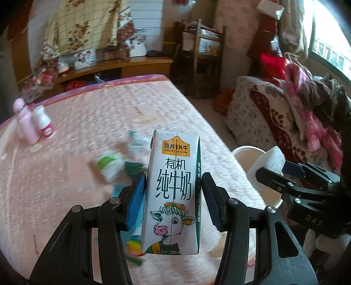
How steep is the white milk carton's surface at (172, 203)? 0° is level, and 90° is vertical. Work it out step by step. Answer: Normal (right, down, forward): (0.15, -0.49, -0.86)
Up: (0.10, -0.70, -0.71)
Result: 15 degrees.
